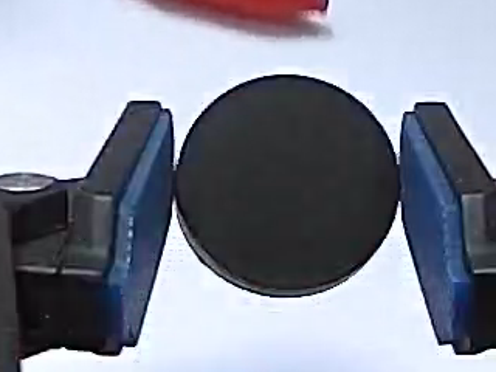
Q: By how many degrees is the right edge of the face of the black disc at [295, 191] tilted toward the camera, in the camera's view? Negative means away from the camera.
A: 0
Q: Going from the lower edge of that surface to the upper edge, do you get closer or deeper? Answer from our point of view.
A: Deeper.
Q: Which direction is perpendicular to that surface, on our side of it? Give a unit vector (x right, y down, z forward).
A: [-0.04, -0.21, -0.98]
